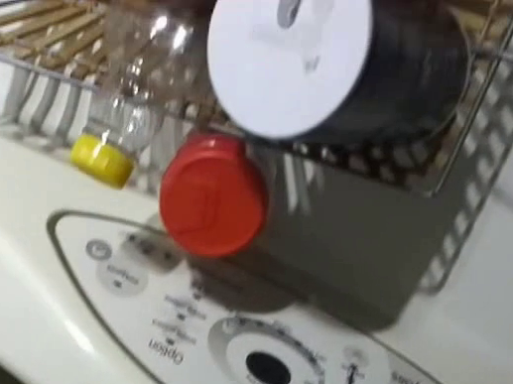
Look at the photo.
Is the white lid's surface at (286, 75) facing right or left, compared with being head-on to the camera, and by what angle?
31° left
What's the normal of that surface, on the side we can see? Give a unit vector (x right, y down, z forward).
[-0.54, 0.07, -0.84]
